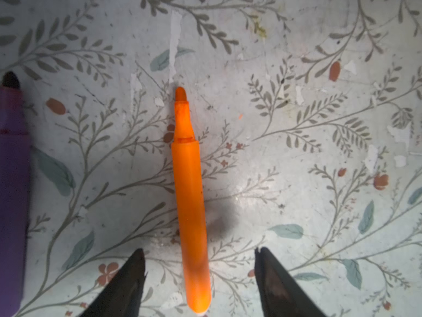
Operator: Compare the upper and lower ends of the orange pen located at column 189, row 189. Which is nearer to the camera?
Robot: the upper end
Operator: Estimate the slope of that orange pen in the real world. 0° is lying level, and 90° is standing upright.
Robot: 3°
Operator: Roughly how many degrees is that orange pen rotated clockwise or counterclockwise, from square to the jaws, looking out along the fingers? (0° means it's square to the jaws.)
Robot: 5° counterclockwise
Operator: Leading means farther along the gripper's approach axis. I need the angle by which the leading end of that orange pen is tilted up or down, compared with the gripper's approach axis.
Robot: 71° up
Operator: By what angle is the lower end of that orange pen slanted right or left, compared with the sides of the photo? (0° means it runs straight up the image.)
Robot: 5° right
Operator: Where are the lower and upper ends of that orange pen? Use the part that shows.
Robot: column 201, row 314 and column 179, row 87
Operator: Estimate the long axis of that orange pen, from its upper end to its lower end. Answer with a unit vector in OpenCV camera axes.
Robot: x=0.08, y=0.98, z=0.16
